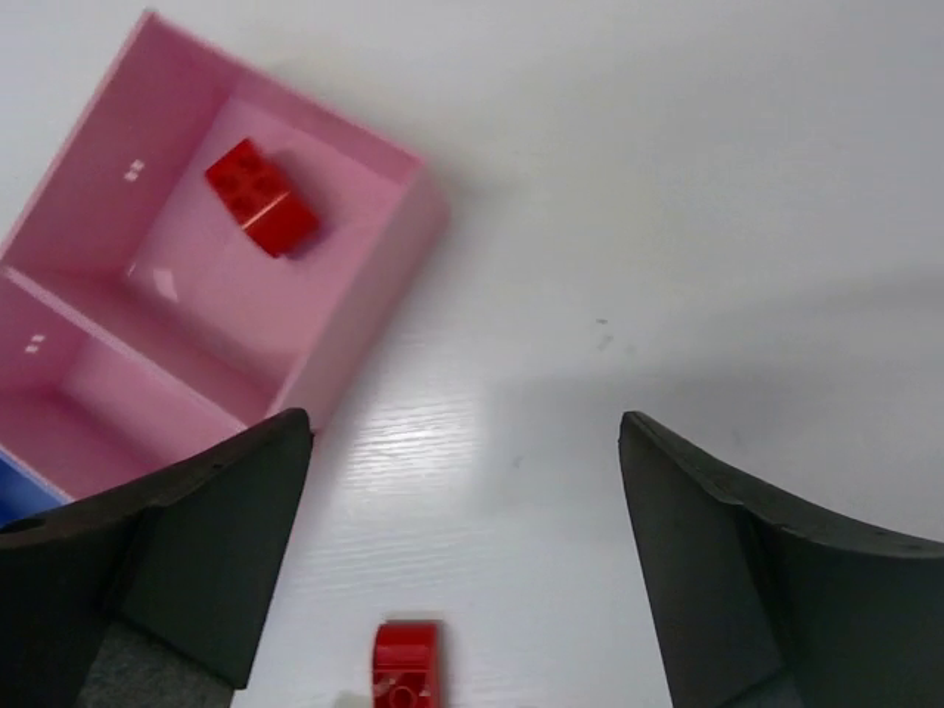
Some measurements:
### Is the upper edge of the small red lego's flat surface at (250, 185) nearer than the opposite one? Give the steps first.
Normal (right, down, forward): x=-0.02, y=-0.12, z=-0.99
Result: nope

